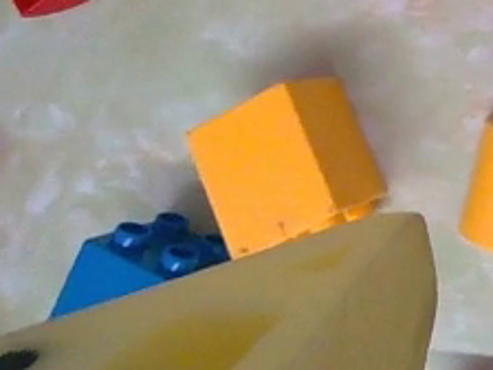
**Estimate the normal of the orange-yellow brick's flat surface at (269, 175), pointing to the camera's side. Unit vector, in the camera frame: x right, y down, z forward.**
(-0.52, 0.11, -0.84)

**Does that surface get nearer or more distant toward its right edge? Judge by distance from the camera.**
nearer

